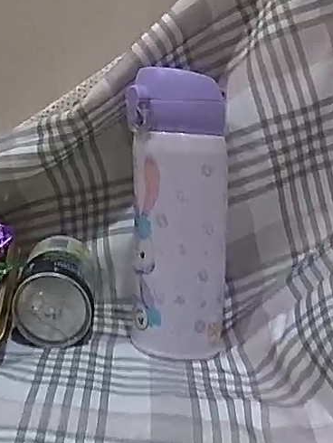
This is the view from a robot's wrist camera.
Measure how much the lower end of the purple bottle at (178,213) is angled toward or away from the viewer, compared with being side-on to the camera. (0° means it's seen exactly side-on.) 8 deg away
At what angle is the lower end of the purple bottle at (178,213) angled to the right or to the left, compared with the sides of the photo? 2 deg right
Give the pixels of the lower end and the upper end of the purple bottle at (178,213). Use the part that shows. (178,359) and (167,67)
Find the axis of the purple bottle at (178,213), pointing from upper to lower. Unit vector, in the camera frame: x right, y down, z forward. x=0.00, y=0.99, z=0.14
